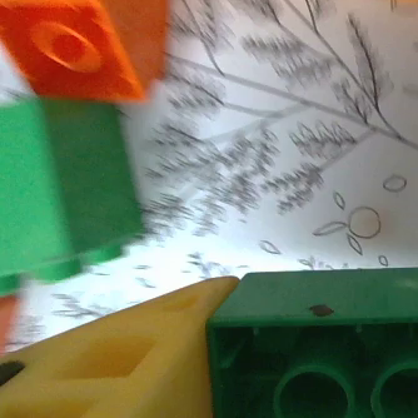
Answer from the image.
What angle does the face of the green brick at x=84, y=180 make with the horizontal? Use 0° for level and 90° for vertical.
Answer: 90 deg
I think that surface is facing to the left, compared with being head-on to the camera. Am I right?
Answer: No
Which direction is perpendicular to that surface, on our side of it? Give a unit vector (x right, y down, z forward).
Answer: x=0.89, y=-0.16, z=-0.42
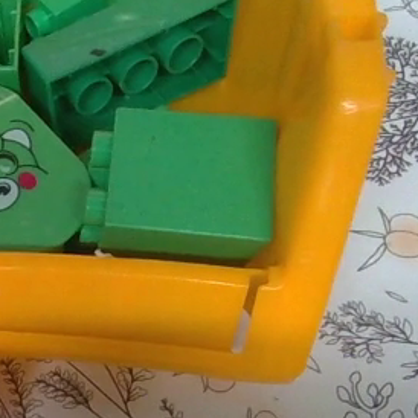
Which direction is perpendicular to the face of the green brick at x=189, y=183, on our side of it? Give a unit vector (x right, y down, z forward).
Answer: x=0.21, y=-0.38, z=-0.90
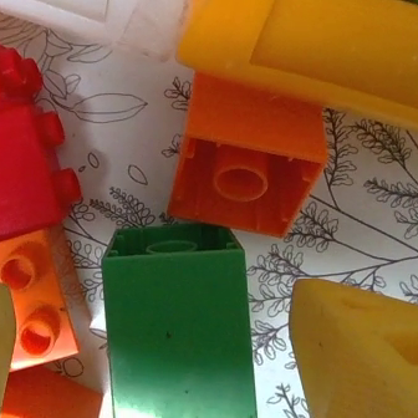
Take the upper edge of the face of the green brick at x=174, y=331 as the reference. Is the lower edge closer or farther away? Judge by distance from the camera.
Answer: Farther away
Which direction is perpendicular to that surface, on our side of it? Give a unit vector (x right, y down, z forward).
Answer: x=0.08, y=0.16, z=-0.98
